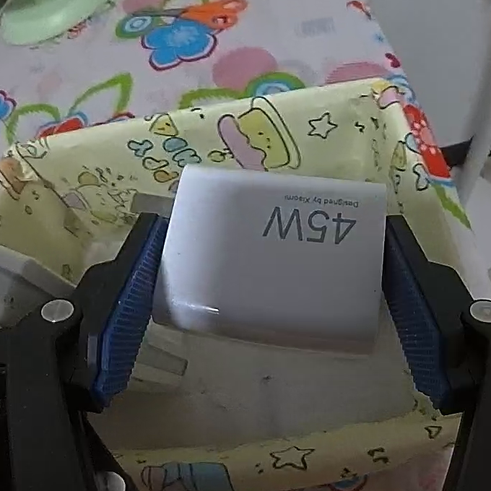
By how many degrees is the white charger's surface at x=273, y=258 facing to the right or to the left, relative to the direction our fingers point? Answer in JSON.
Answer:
{"direction": "left", "degrees": 7}
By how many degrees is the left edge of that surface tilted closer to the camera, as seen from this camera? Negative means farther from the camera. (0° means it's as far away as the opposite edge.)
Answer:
-4
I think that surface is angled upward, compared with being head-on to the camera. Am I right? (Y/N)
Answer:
Y
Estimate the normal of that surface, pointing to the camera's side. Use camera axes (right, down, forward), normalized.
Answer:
[-0.13, -0.23, -0.96]
